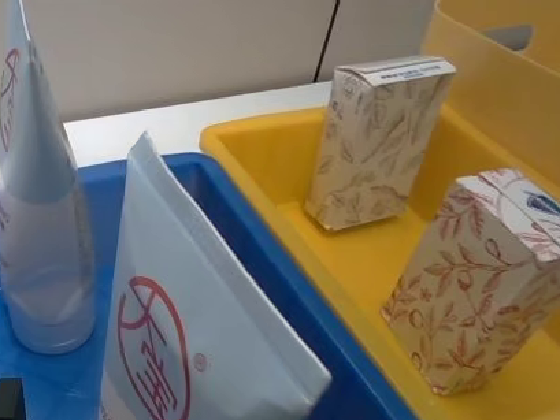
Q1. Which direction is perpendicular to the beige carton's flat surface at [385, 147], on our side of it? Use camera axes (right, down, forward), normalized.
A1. [0.54, 0.50, -0.68]

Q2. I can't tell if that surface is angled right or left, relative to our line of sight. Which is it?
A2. Right.

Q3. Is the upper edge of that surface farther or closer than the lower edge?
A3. Closer.

